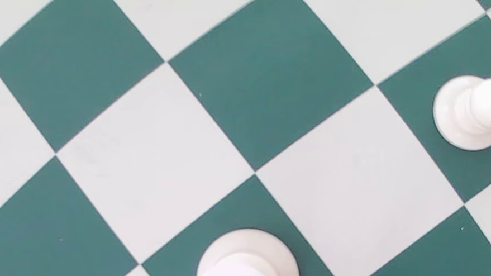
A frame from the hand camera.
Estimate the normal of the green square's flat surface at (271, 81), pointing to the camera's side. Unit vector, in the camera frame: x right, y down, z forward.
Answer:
x=-0.09, y=-0.05, z=-0.99
